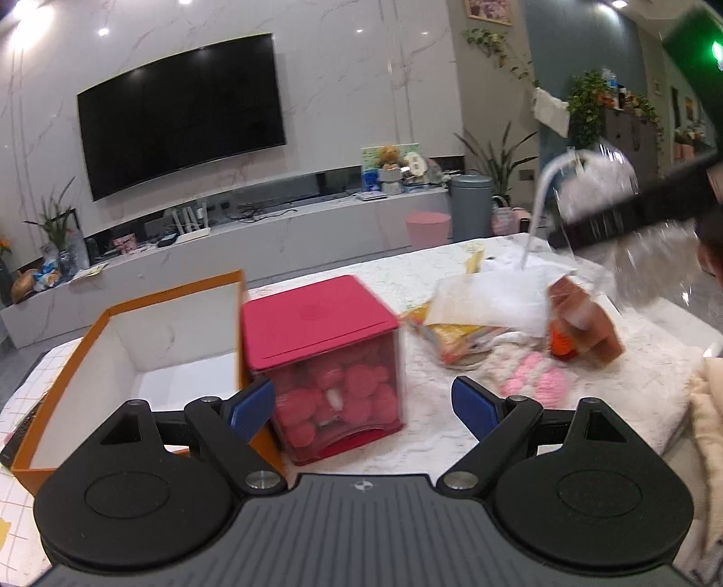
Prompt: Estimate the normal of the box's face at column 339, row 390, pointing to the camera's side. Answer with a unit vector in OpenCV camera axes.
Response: x=0.39, y=0.36, z=-0.85

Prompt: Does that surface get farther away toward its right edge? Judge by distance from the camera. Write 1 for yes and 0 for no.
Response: 1

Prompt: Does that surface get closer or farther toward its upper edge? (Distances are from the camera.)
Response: Closer

